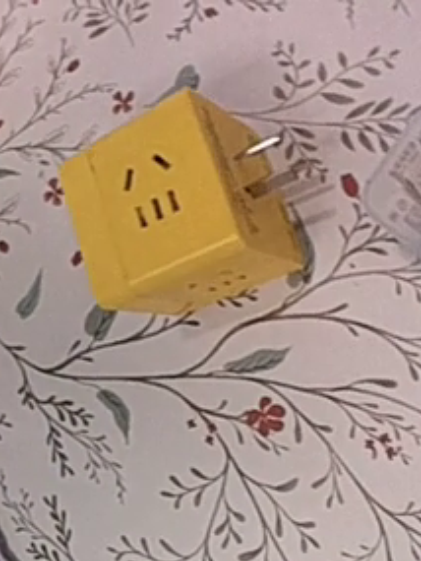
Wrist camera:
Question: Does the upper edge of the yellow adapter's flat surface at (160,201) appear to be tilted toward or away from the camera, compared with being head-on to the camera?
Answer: Away.

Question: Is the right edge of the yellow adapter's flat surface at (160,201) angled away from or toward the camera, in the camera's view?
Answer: Toward.

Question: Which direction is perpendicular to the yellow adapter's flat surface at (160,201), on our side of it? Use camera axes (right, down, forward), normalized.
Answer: (-0.46, -0.10, -0.88)

